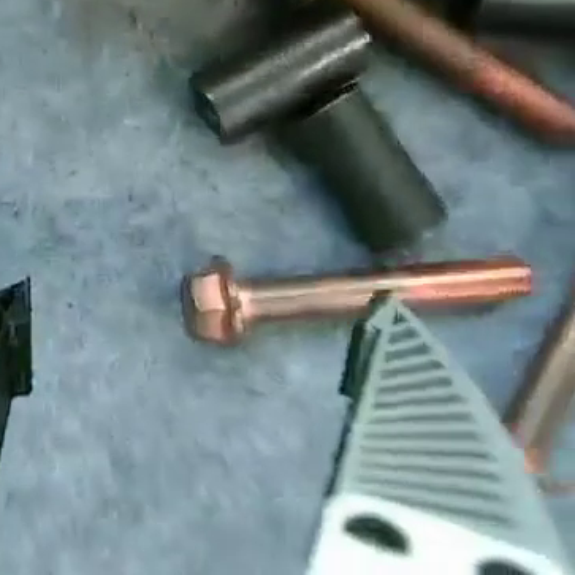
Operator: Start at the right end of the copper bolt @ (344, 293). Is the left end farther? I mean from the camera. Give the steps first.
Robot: Ends: left (183, 311); right (531, 272)
Axis, right to left (right, down, forward): [-0.94, 0.13, -0.32]
Result: No
